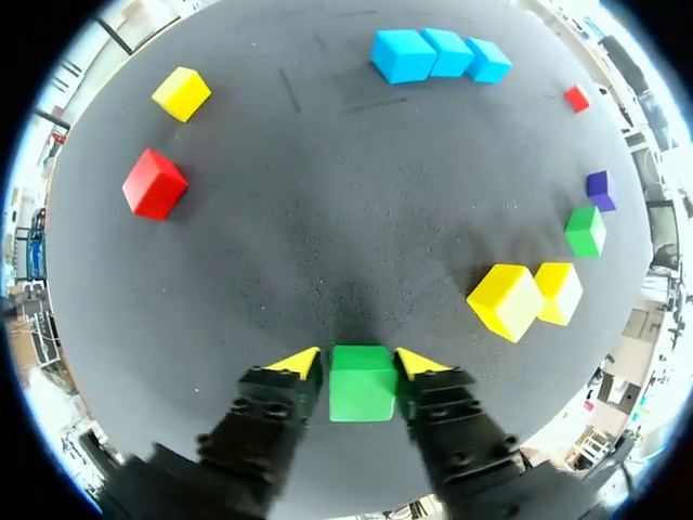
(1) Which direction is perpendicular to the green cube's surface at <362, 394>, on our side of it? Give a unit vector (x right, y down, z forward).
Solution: [0.07, -0.03, -1.00]
